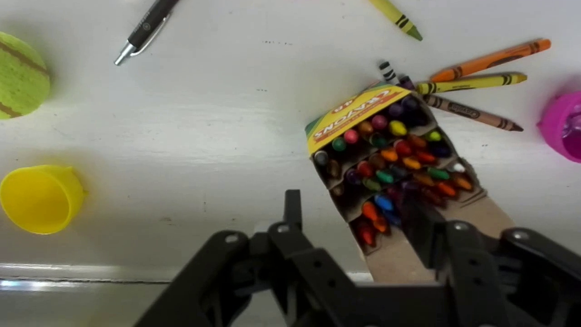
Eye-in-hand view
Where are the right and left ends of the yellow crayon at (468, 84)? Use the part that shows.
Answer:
(527, 77) and (416, 90)
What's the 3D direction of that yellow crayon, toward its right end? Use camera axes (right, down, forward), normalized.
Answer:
x=0.99, y=-0.11, z=-0.05
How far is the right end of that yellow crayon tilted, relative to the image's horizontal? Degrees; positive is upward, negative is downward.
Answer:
7
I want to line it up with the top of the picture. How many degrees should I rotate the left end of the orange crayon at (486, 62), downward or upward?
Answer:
turn it 18 deg up
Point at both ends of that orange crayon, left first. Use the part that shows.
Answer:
(431, 80) and (550, 41)
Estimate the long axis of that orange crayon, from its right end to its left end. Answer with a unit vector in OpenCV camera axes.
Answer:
x=-0.95, y=0.29, z=0.12
